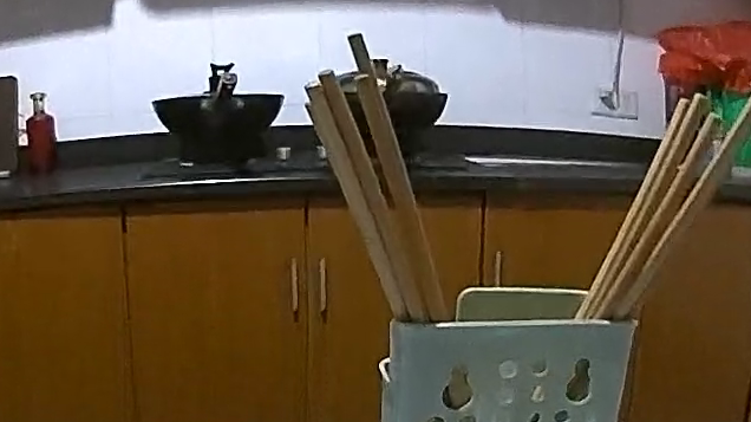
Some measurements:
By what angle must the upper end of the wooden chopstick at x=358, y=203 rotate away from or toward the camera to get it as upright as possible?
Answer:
Turn it away from the camera by 21°
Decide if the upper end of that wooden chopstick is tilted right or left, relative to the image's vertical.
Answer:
Left
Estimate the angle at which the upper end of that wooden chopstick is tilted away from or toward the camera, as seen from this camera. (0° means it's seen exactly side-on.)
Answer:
Toward by 26°
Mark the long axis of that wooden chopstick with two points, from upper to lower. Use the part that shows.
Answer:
x=308, y=85 and x=404, y=322
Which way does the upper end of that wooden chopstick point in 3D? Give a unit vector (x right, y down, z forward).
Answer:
[-0.32, -0.84, -0.44]
